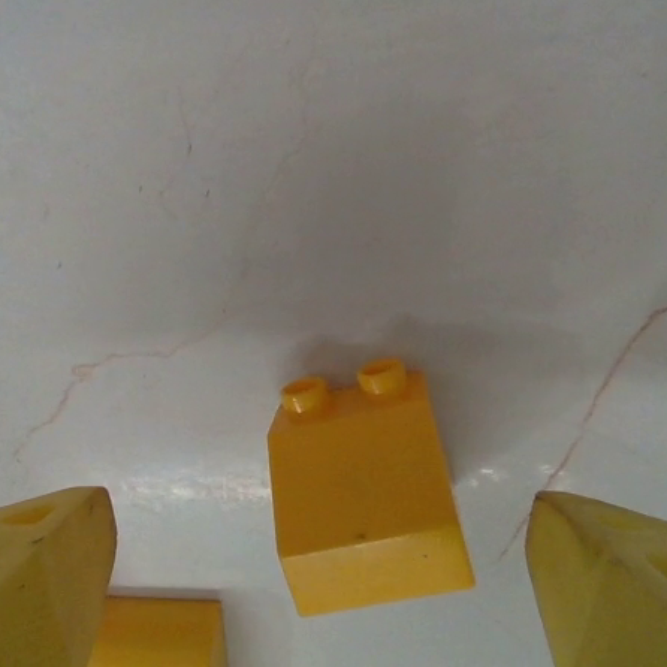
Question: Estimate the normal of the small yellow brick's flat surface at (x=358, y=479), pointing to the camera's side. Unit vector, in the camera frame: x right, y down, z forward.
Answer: (-0.29, -0.54, -0.79)

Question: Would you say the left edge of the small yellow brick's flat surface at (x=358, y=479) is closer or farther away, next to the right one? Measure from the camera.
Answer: Farther away.

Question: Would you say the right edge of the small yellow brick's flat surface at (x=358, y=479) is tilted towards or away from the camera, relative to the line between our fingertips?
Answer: Towards.

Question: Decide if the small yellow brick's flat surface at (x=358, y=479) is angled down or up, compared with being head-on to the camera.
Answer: Up.

